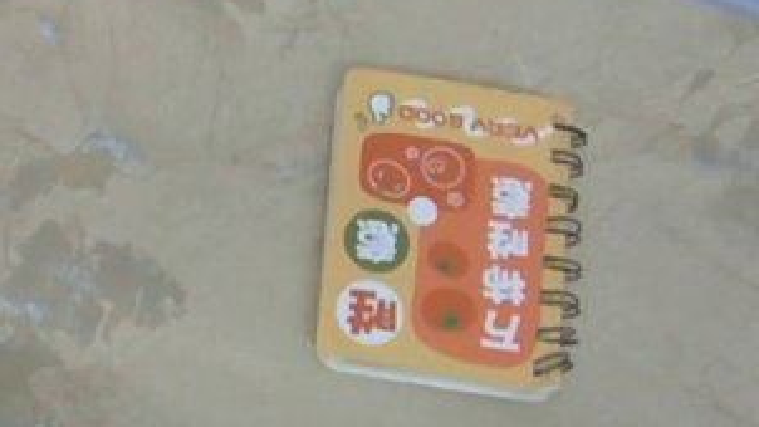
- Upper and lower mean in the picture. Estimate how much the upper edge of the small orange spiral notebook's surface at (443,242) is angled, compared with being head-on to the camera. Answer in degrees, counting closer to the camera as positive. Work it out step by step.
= Normal (right, down, forward): x=0.46, y=-0.17, z=-0.87
Result: -10
